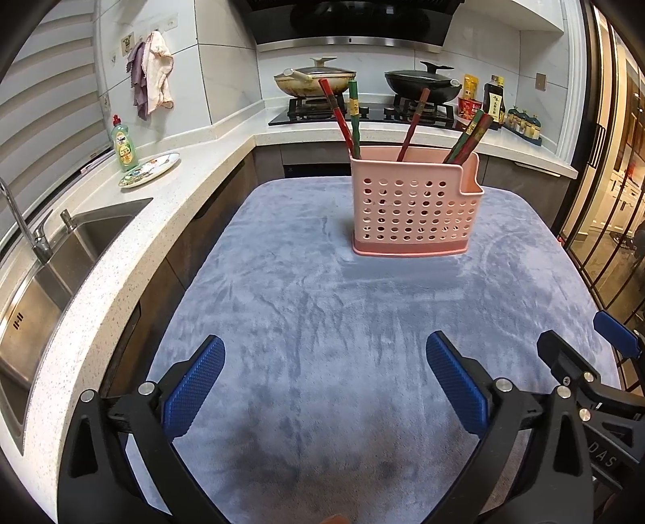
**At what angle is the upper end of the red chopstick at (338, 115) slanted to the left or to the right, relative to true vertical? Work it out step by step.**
Ends: upper (321, 78); lower (354, 153)
Axis, lower to upper (right, down, forward): [-0.39, -0.68, -0.62]
Up: [-0.08, -0.71, -0.70]
Result: left by 18 degrees

